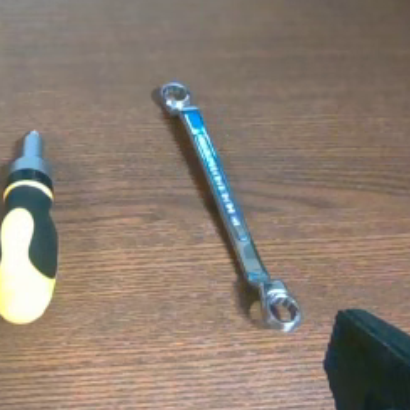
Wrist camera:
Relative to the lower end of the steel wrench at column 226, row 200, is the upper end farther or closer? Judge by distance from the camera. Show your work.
Ends: upper column 174, row 79; lower column 283, row 333
Axis, lower to upper (right, down, forward): x=-0.31, y=-0.82, z=0.49
Result: farther

